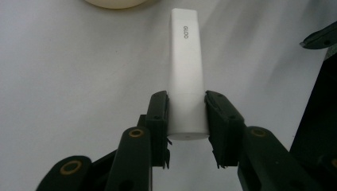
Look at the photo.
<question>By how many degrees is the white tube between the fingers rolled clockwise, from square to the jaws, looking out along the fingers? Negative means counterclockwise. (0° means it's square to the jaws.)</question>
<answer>0</answer>
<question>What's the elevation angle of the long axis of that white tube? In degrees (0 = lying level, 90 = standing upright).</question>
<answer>2°</answer>
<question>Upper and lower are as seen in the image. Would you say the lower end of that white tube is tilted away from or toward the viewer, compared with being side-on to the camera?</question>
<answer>toward the viewer</answer>
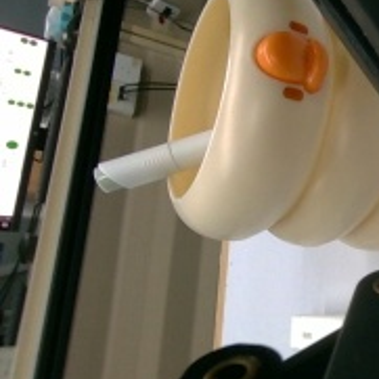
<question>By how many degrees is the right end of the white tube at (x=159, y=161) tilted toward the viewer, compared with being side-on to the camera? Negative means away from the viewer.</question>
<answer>16</answer>
